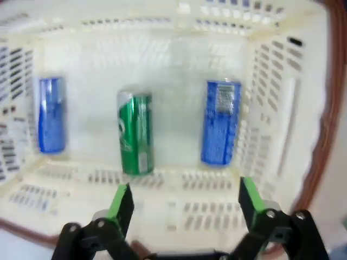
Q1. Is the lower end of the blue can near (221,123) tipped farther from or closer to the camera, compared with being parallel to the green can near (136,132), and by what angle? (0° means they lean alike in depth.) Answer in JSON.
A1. {"direction": "closer", "degrees": 3}

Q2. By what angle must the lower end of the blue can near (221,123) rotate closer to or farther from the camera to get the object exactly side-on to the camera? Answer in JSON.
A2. {"turn": "closer", "degrees": 11}

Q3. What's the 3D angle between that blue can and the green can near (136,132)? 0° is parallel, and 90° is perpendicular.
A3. 5 degrees

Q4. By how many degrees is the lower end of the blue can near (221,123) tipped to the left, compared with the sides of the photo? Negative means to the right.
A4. 7

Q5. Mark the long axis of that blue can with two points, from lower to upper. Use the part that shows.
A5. (216,165) and (225,80)

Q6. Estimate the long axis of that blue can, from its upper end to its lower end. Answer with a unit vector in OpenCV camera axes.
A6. (-0.06, 0.97, 0.23)

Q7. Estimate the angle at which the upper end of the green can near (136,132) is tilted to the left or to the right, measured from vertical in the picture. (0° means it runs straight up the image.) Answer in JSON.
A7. {"direction": "left", "degrees": 4}

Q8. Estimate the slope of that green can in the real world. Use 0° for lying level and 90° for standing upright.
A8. 1 degree

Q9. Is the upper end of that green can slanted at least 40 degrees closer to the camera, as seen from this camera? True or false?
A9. False

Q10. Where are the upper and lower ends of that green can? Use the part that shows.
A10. (133,89) and (139,175)

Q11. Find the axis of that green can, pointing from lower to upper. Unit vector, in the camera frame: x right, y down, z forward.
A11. (-0.01, -0.96, -0.27)

